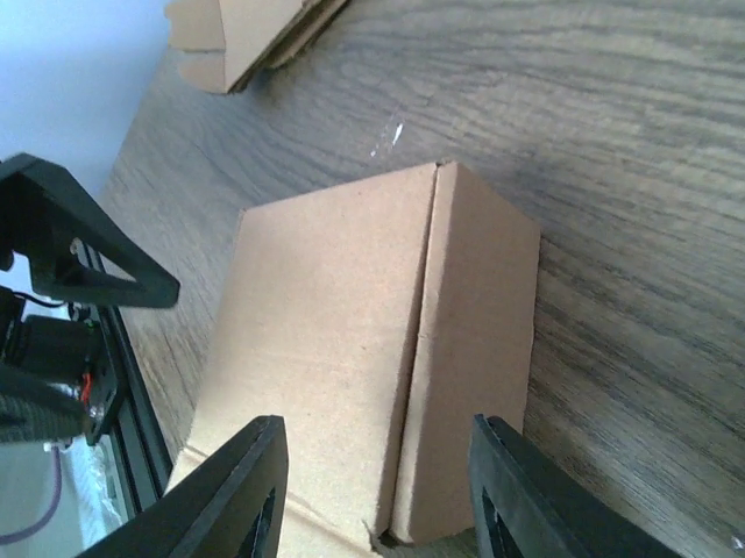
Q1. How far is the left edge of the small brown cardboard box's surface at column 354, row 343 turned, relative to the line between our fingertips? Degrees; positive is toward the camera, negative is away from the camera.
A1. -41

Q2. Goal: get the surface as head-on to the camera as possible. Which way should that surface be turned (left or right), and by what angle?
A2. Turn it 45° right

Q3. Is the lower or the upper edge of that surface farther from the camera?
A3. Upper

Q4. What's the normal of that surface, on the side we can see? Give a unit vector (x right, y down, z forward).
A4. [-0.66, -0.27, -0.70]

